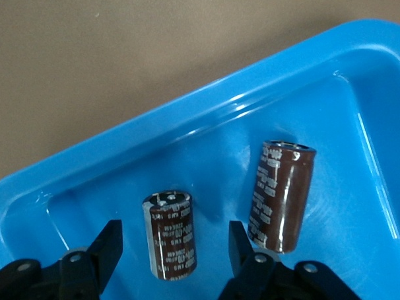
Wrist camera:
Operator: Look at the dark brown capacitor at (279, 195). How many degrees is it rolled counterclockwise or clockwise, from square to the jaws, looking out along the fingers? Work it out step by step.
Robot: Ends: lower (270, 250); upper (288, 142)
Axis, upper to lower (right, down, forward): (-0.09, 0.98, 0.20)
Fingers: (-0.03, -0.11, 0.99)
Result: 6 degrees clockwise
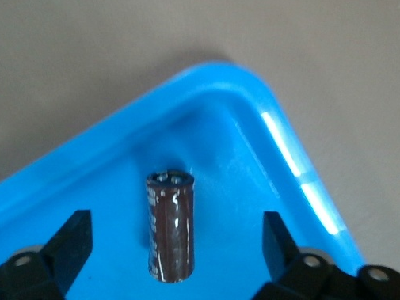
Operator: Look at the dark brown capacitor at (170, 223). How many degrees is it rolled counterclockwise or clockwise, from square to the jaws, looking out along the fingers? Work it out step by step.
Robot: Ends: lower (173, 282); upper (168, 170)
Axis, upper to lower (right, down, forward): (0.03, 0.97, 0.26)
Fingers: (-0.01, -0.20, 0.98)
Result: 1 degree counterclockwise
